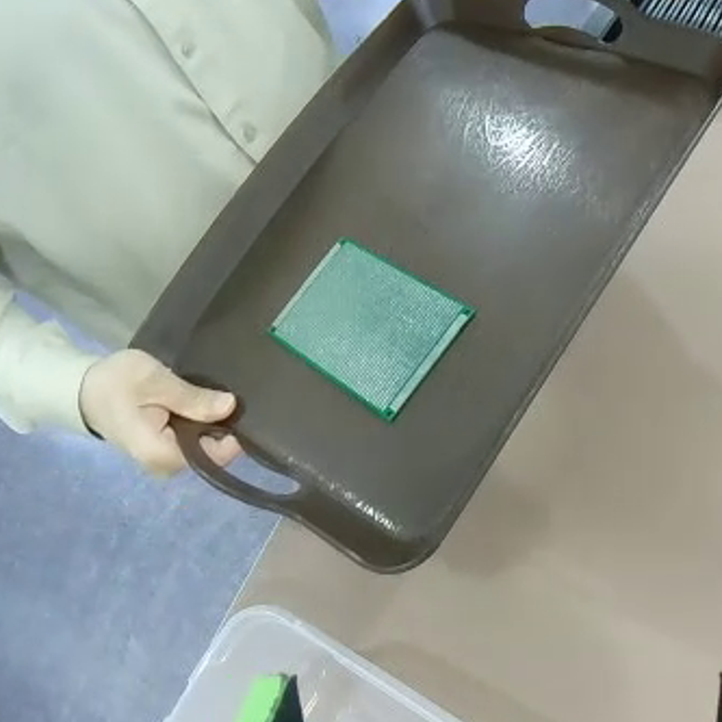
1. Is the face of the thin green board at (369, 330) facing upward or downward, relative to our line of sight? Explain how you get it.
Normal (right, down, forward): x=-0.41, y=-0.40, z=-0.82
Result: upward
